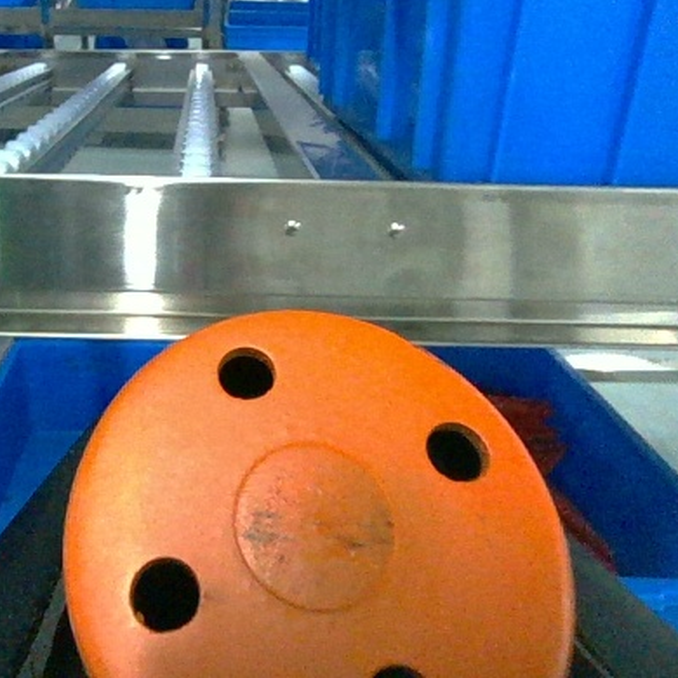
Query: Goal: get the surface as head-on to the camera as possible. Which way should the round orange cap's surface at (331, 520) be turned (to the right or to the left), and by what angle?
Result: Turn it 13° left.
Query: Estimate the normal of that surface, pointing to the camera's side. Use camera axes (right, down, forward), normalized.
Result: (0.23, -0.22, -0.95)
